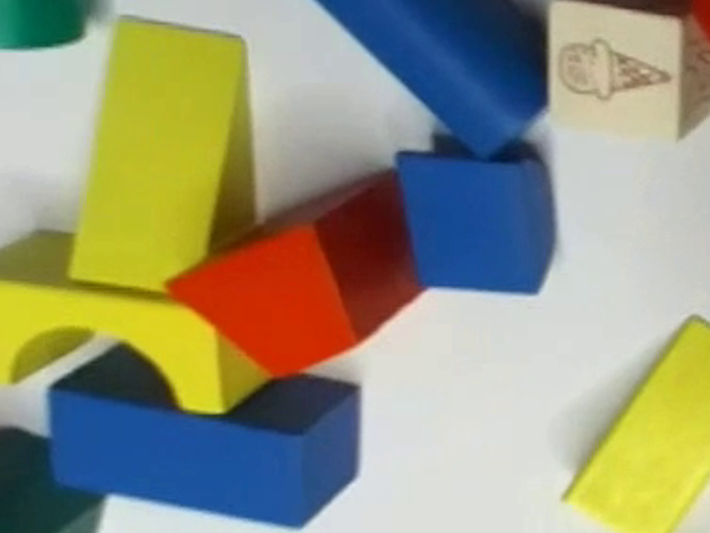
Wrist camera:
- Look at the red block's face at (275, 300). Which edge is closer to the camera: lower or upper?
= upper
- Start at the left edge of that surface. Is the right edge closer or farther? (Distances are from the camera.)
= closer
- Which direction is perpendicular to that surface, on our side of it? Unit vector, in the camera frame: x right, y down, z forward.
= x=-0.41, y=0.37, z=-0.83
